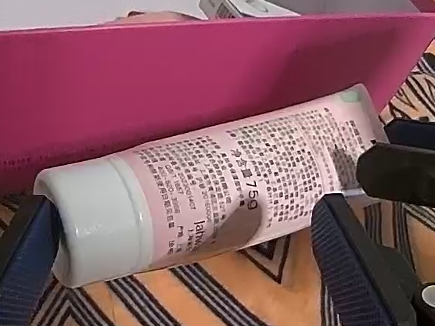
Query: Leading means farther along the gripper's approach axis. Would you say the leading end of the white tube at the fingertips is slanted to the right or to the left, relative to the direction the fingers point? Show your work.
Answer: Ends: right (382,123); left (45,242)
Axis, left to right (right, down, forward): (0.76, -0.24, 0.60)
Fingers: (-0.07, -0.43, 0.90)
Result: Right.
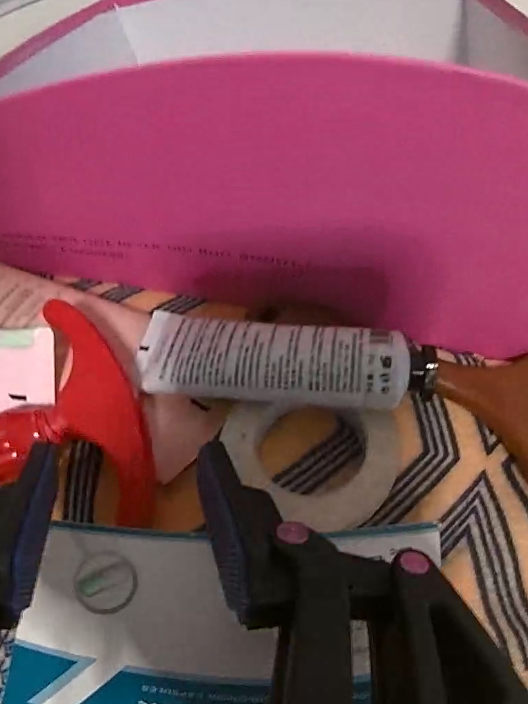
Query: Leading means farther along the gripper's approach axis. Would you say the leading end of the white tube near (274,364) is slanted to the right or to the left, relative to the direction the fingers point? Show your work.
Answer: Ends: left (137,350); right (409,378)
Axis, right to left (right, down, forward): (-0.95, -0.09, 0.30)
Fingers: (-0.31, -0.27, 0.91)
Result: Left.
